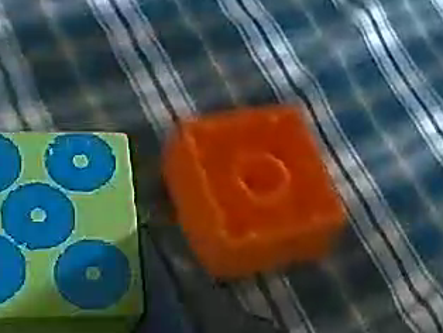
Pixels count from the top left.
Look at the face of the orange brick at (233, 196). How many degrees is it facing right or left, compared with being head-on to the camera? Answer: 23° right
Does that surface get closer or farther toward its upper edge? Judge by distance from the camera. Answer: farther
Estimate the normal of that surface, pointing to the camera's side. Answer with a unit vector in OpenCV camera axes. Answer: (0.34, -0.47, -0.82)
